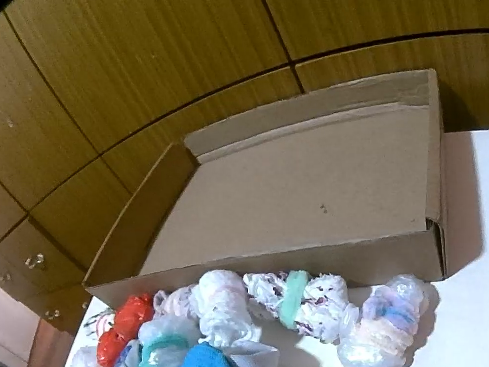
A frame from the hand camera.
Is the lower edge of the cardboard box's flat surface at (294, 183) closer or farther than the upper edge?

closer

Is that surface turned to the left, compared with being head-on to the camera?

yes

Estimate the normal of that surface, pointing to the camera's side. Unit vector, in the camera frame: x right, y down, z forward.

[-0.51, -0.72, -0.47]

